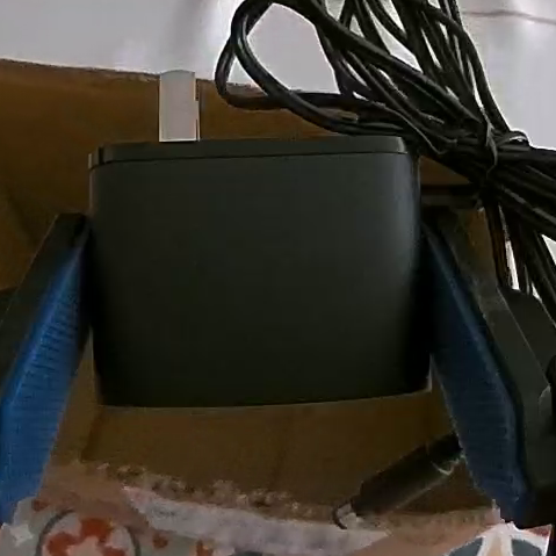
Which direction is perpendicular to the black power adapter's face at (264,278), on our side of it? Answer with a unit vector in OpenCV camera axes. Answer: x=0.04, y=0.06, z=-1.00
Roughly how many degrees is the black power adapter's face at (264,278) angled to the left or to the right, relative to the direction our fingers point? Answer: 0 degrees
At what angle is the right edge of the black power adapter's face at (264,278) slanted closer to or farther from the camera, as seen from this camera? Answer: 1 degree farther from the camera
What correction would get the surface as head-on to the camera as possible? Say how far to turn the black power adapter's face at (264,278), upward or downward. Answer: turn it 3 degrees upward
